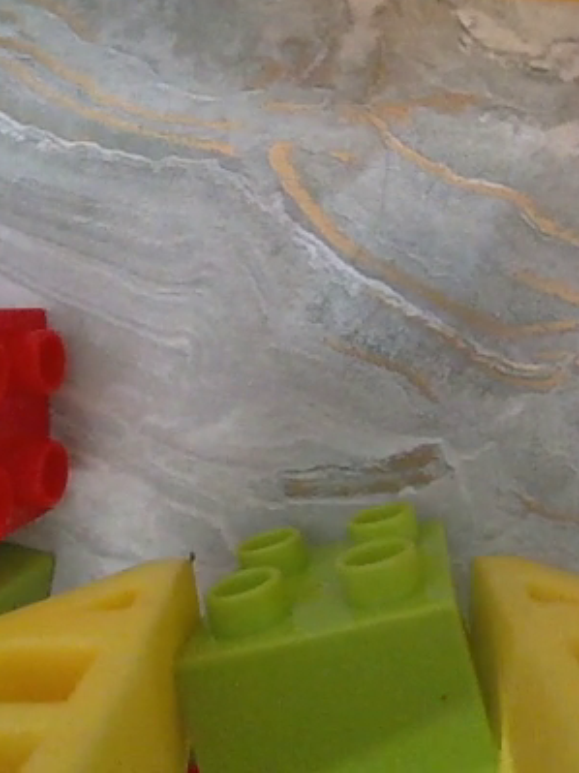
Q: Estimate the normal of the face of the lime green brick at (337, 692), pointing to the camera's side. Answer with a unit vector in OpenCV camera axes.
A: [-0.12, 0.10, -0.99]
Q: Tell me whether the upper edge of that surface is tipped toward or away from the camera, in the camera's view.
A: Toward.
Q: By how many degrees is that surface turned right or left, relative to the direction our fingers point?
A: 4 deg left.
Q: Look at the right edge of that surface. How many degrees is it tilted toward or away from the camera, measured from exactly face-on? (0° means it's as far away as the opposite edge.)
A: 4 deg toward.
